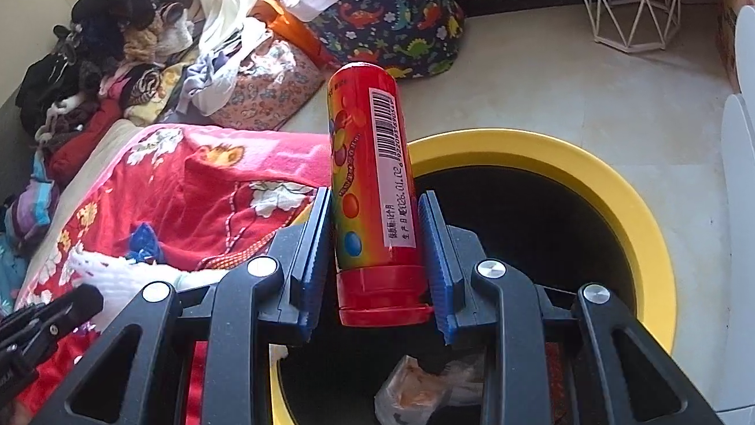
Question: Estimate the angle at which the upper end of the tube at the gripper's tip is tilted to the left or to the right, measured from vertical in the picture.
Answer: left by 4 degrees

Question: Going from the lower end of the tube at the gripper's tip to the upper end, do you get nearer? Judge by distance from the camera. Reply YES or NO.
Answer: NO

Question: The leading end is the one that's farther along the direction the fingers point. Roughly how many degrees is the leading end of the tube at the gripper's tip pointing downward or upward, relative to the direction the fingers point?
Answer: up by 44 degrees

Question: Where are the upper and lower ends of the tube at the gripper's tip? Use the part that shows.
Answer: <364, 61> and <383, 328>

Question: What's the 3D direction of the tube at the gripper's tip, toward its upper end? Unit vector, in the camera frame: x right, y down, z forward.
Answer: x=-0.07, y=-0.96, z=0.27

